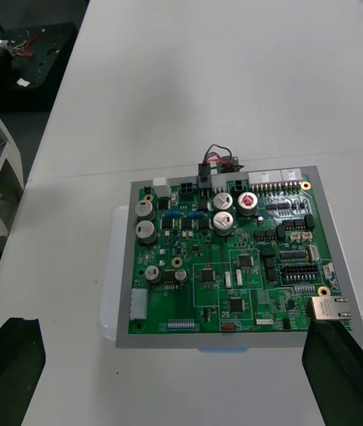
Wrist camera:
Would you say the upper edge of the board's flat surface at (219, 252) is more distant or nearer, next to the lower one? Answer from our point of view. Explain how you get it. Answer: Normal (right, down, forward): [-0.16, -0.43, -0.89]
Result: More distant
